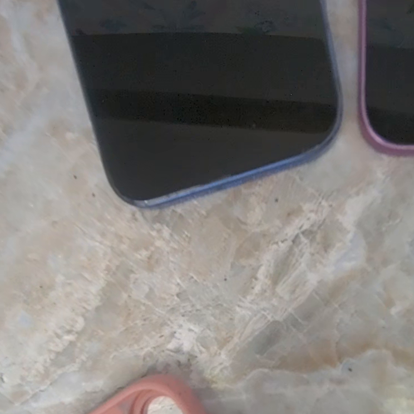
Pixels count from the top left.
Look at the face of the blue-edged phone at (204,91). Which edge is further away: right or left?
left
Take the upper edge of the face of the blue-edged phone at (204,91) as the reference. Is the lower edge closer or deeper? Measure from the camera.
closer
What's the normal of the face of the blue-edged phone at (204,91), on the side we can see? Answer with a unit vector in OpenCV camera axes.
x=-0.27, y=-0.13, z=-0.95
